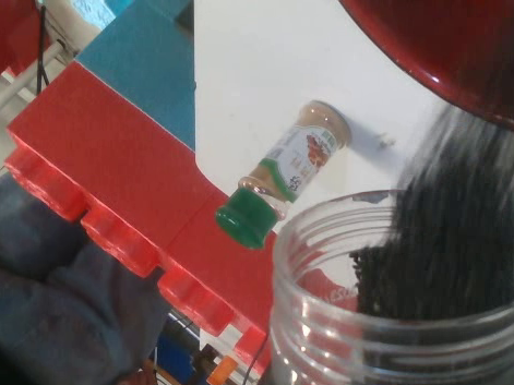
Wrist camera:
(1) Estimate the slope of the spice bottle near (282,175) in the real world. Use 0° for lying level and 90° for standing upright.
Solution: 89°.
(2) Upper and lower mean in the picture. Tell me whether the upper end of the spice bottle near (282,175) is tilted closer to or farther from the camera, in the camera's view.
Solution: Farther.
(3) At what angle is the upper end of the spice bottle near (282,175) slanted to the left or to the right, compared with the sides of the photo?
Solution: 40° right.
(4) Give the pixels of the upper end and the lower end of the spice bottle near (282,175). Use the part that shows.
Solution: (335,111) and (231,236)
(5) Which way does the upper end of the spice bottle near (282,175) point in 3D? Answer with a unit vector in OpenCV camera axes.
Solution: x=0.62, y=-0.73, z=0.29
